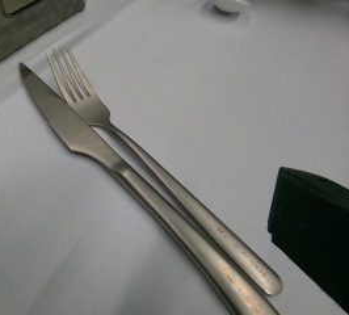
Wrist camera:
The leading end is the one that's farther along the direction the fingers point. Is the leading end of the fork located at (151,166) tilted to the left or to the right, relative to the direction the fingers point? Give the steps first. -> Ends: left (42,56); right (278,293)
Axis, right to left (right, down, forward): [-0.69, -0.66, 0.29]
Fingers: [-0.23, -0.30, 0.93]
Result: Left.
